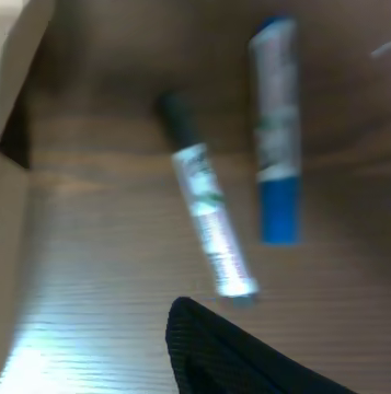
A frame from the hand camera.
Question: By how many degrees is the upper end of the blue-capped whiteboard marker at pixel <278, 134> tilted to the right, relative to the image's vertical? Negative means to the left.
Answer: -2

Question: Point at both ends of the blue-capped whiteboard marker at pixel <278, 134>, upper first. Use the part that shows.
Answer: <273, 17> and <282, 245>

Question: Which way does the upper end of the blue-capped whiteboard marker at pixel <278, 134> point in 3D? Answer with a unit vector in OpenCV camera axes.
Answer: (-0.02, -1.00, 0.03)

